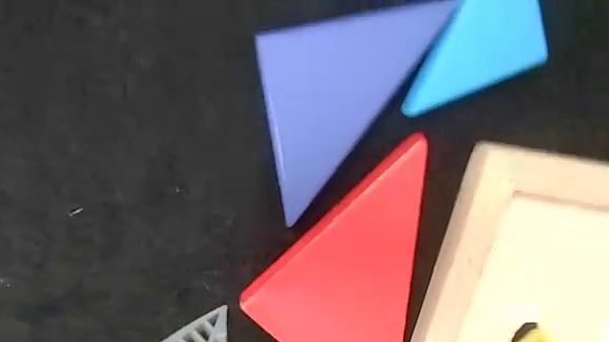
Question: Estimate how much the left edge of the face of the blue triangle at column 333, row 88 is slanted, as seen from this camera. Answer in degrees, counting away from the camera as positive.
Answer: -10

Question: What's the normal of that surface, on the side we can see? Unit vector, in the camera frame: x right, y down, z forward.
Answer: (0.12, 0.22, -0.97)

